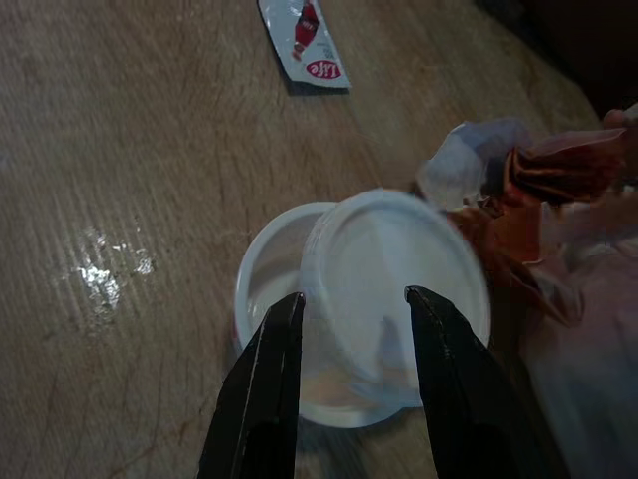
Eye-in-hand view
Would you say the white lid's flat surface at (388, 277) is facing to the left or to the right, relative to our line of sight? right
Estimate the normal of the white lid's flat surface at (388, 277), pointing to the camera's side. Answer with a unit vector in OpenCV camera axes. x=0.45, y=-0.14, z=-0.88
